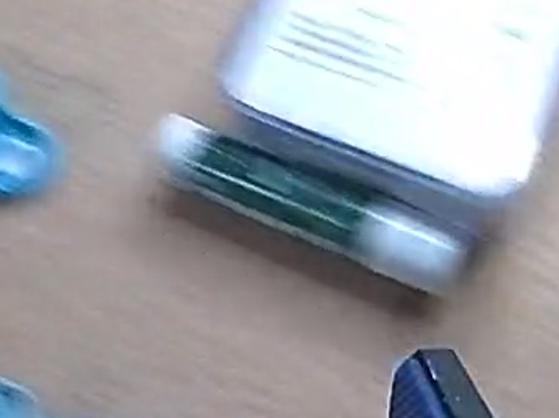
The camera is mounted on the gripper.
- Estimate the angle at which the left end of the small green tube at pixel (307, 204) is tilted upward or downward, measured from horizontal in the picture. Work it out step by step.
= Ends: left (155, 138); right (459, 270)
Result: upward by 24 degrees
